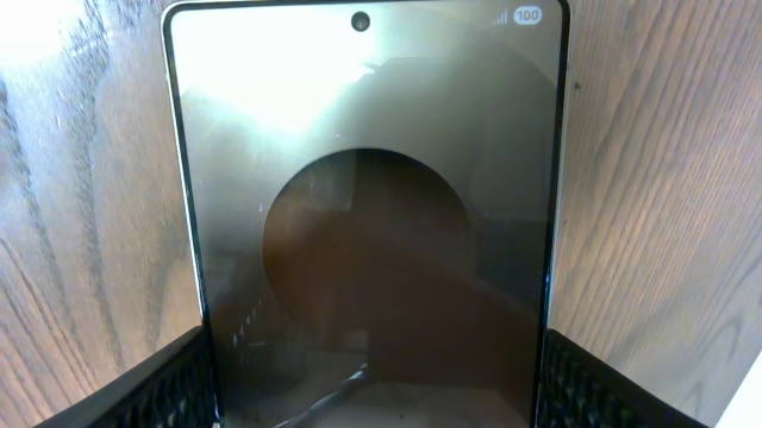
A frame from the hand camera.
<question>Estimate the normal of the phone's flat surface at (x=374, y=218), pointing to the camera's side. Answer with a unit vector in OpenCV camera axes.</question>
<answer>(-0.02, 0.23, -0.97)</answer>
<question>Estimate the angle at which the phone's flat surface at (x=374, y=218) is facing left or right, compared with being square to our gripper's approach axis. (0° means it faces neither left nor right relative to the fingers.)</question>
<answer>1 degree left</answer>
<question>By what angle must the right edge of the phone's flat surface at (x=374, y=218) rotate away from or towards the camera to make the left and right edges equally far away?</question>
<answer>turn it 2 degrees away from the camera</answer>
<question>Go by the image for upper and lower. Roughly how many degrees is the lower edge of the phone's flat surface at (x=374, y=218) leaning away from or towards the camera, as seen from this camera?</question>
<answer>14 degrees away from the camera</answer>
